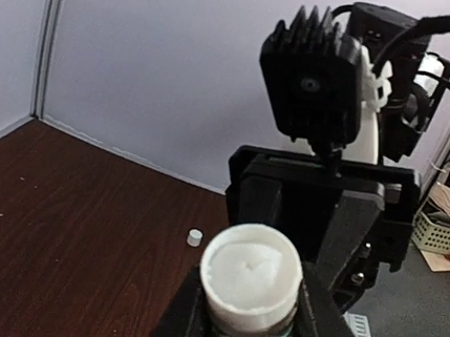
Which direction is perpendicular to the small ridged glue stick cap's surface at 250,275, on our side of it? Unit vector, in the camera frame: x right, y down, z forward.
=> [-0.14, -0.47, -0.87]
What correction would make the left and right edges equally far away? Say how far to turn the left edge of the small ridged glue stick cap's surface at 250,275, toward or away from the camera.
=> turn it 5 deg toward the camera
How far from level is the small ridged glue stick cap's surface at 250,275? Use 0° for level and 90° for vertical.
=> 39 deg
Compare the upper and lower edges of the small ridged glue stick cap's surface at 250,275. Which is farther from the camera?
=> the upper edge
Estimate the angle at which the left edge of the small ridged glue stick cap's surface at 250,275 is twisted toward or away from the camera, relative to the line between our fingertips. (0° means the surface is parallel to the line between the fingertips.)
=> 5 deg away from the camera
